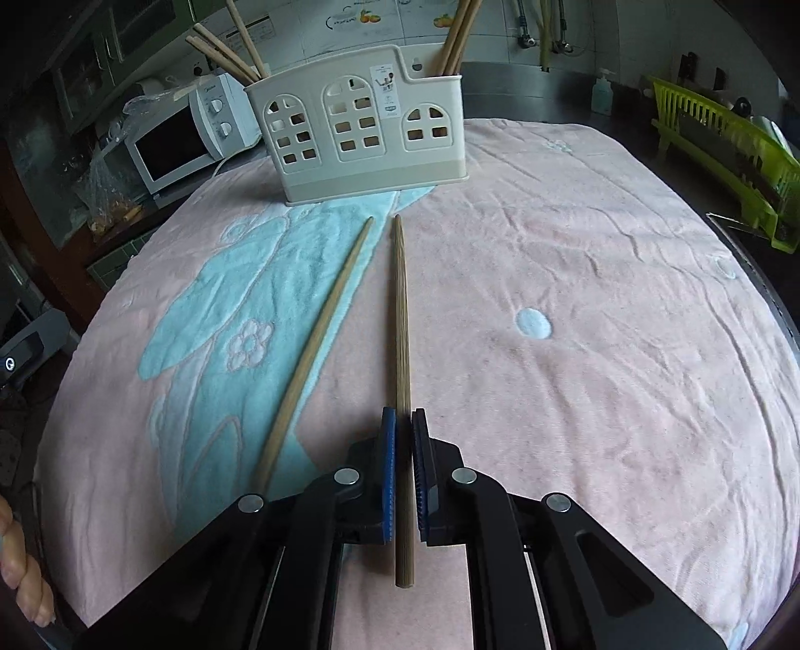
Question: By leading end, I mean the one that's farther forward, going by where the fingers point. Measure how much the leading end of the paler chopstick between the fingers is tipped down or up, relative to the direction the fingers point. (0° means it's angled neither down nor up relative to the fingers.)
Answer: 38° up.

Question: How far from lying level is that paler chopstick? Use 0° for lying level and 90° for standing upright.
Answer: 0°.

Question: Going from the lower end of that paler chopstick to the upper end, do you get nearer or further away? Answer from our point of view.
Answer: Further away.

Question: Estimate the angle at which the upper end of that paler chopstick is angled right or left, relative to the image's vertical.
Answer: 1° left.

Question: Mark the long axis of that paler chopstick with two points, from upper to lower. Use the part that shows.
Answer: (399, 215) and (406, 587)

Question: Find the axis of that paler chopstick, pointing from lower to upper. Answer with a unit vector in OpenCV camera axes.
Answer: x=-0.01, y=-0.77, z=0.64

